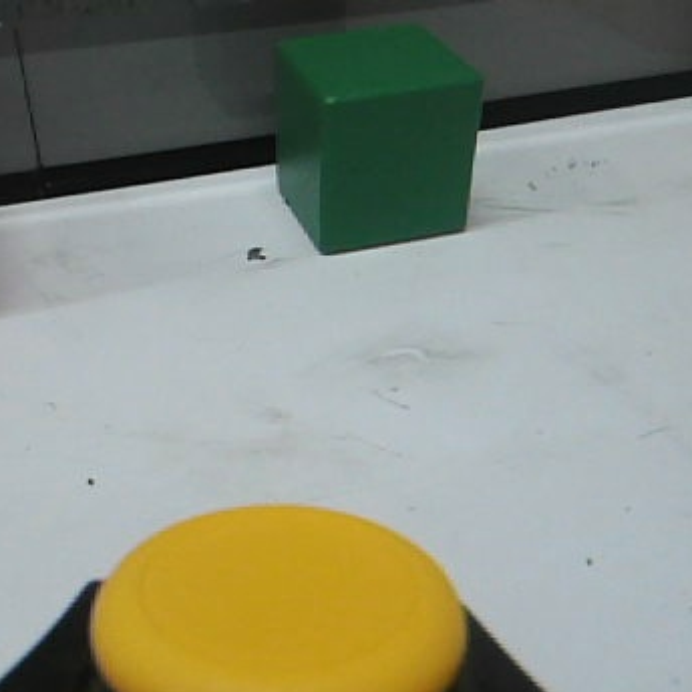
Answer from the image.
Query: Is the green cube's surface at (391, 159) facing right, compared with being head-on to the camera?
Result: yes
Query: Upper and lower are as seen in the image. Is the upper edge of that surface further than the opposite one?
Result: no
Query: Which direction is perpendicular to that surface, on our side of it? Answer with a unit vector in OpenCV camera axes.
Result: [0.28, 0.57, -0.77]
